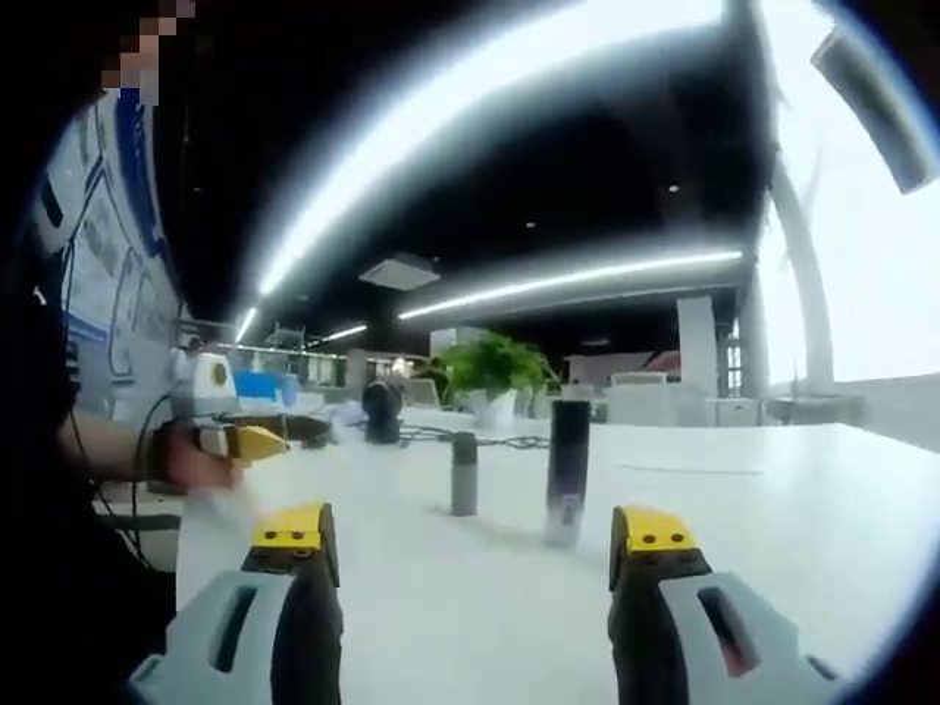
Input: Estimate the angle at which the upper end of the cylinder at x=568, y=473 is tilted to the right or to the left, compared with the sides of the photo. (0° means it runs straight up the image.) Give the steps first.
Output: Ends: upper x=570, y=400; lower x=562, y=545
Result: to the right by 3°
